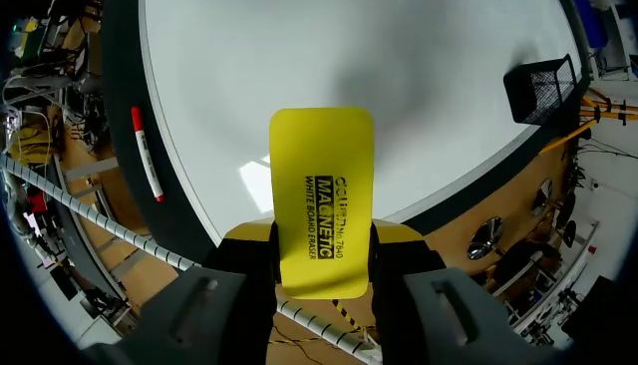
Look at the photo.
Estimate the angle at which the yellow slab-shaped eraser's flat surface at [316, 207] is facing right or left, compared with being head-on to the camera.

0 degrees

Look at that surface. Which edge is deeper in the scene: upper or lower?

Lower

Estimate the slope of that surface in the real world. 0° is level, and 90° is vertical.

10 degrees

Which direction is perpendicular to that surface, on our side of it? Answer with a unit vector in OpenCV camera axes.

x=0.00, y=0.18, z=-0.98

